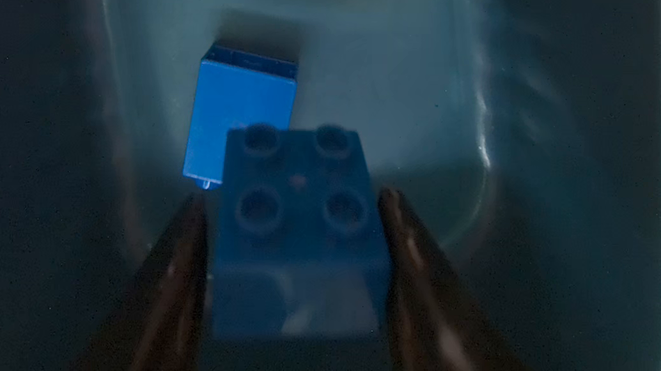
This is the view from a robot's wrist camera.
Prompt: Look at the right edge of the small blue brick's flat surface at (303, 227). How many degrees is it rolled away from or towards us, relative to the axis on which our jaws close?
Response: away by 3 degrees

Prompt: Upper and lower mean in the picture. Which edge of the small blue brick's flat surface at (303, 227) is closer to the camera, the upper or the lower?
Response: lower

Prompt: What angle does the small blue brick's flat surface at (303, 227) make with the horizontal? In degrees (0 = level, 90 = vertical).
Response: 68 degrees

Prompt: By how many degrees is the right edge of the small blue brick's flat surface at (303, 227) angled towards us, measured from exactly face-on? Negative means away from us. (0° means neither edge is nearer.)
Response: -5

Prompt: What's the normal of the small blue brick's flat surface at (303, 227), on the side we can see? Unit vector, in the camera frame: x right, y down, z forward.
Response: [0.12, -0.60, -0.80]

